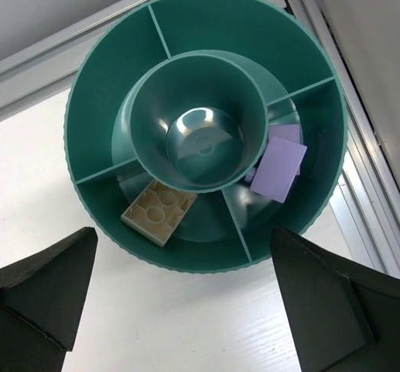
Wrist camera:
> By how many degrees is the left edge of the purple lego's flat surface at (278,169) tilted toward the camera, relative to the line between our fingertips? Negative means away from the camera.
-8
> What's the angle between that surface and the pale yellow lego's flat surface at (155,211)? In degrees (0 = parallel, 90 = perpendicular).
43°
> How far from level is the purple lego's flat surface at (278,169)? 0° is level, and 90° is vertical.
3°
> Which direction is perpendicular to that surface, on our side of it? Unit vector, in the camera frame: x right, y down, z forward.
[-0.10, -0.03, -0.99]
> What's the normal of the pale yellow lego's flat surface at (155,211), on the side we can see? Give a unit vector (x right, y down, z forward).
[0.33, -0.57, -0.75]
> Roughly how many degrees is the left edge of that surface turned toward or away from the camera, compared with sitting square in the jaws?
18° toward the camera
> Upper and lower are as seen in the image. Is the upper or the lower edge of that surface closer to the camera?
The lower edge
